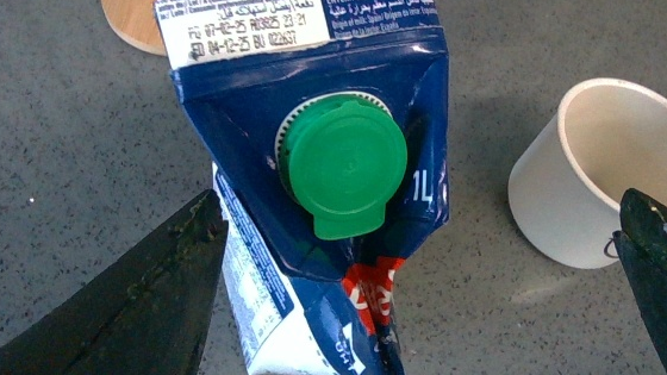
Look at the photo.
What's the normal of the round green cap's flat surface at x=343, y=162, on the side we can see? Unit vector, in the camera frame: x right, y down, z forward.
[0.27, 0.30, -0.92]
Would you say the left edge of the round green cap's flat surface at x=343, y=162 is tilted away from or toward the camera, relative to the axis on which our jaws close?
Toward
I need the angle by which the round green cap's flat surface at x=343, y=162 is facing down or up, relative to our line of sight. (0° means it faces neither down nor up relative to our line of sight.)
15° down
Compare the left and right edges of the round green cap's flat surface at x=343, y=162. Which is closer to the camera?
Left
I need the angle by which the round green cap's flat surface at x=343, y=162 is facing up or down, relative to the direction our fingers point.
23° up
